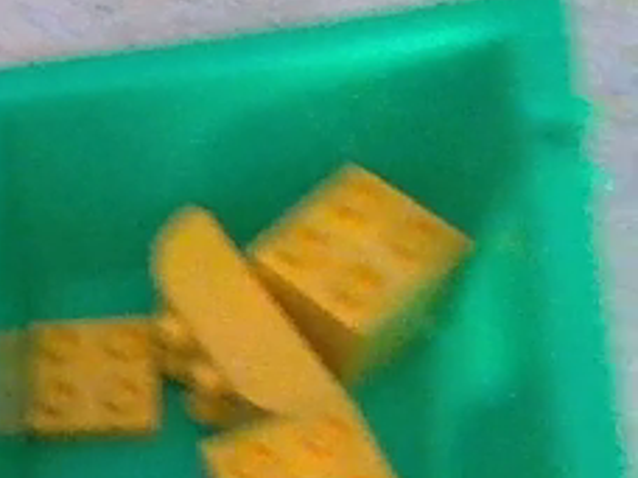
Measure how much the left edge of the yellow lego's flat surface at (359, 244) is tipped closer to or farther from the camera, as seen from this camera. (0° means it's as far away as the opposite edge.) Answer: 4° closer
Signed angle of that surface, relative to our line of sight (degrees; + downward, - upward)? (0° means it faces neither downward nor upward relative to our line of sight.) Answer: -30
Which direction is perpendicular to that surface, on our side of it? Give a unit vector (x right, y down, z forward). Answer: x=0.04, y=-0.50, z=-0.86
